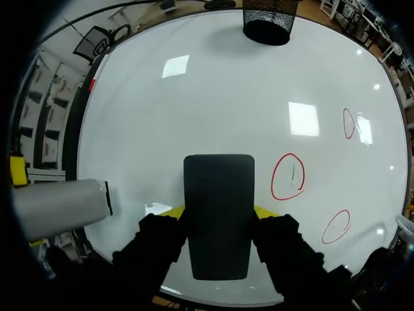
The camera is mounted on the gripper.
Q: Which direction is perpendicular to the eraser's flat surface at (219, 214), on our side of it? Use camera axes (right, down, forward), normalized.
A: x=-0.10, y=-0.07, z=-0.99
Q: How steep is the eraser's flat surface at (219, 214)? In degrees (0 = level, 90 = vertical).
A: 8 degrees
